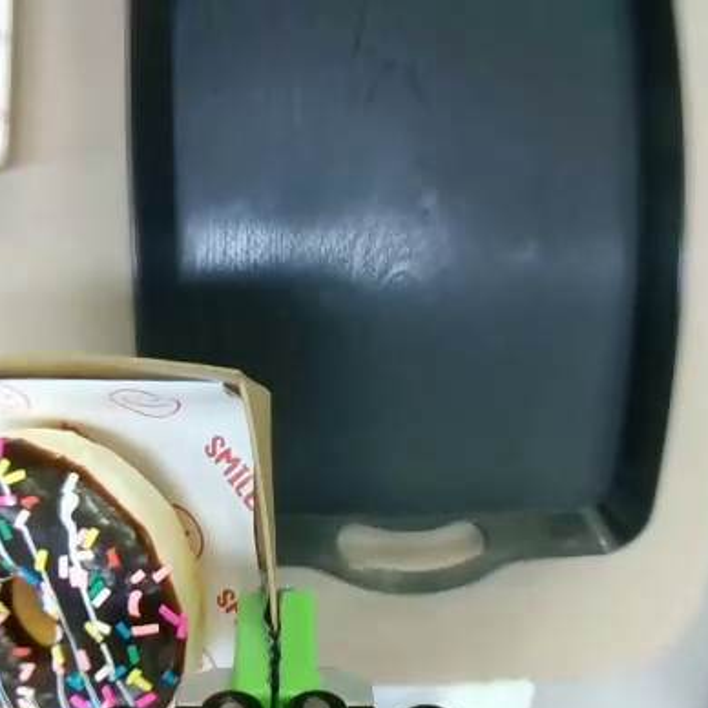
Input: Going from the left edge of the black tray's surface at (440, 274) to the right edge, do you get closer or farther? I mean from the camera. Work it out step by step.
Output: Normal (right, down, forward): (0.11, 0.18, -0.98)
Result: Farther
